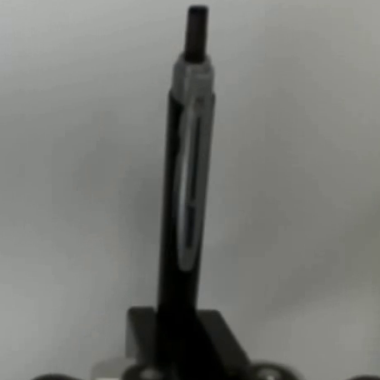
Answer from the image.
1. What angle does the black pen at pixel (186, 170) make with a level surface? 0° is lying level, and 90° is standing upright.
2°
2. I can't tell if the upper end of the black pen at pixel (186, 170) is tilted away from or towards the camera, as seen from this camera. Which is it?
towards
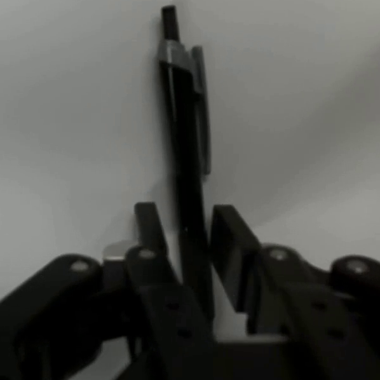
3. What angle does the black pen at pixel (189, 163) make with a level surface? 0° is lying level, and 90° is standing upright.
1°
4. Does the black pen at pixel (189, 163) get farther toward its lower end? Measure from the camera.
yes
